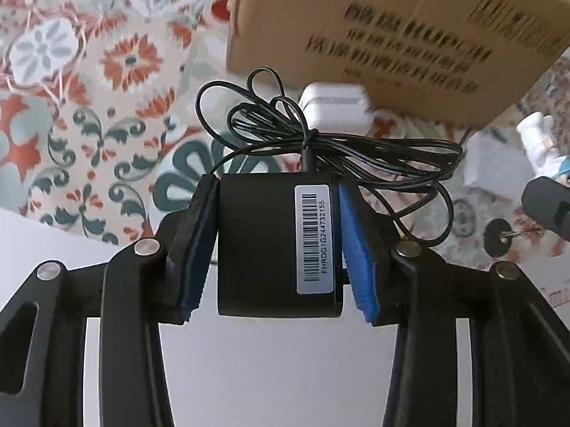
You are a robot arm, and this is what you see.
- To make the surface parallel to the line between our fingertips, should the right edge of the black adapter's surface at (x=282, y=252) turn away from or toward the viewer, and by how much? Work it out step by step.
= Normal (right, down, forward): x=-0.01, y=-0.14, z=-0.99
Line between the fingertips: x=1.00, y=0.00, z=0.04
Result: Turn it 3° away from the viewer.
